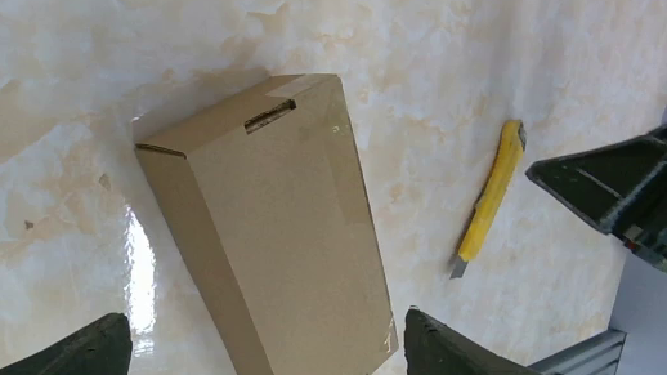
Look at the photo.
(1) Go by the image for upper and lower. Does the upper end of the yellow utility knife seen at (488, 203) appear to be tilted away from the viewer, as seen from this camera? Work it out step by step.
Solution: Ends: upper (522, 121); lower (456, 279)
Axis, lower to upper (right, down, forward): (0.39, -0.89, 0.24)
Result: Yep.
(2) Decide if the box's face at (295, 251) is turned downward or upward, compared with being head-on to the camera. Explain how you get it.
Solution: Normal (right, down, forward): (0.69, 0.14, -0.71)
Result: Down.
